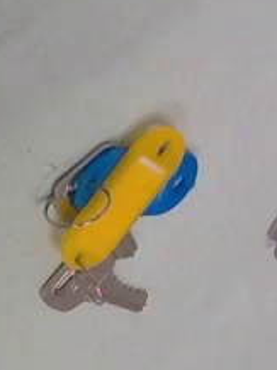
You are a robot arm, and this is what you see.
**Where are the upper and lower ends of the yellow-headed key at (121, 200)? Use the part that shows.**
(175, 130) and (70, 266)

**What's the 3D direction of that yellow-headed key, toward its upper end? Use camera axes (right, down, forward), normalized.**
[0.57, -0.82, 0.01]

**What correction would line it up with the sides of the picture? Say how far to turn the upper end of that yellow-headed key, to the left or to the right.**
Turn it left by 38 degrees.

